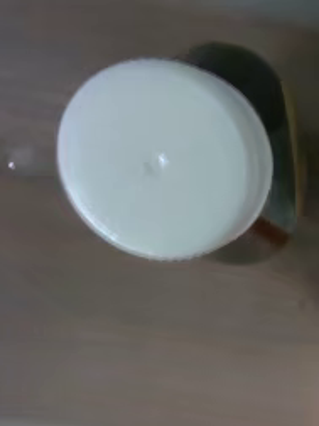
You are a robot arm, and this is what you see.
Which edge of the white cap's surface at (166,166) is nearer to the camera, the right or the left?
Right.
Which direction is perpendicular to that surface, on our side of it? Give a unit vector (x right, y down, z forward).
x=-0.30, y=0.13, z=-0.95
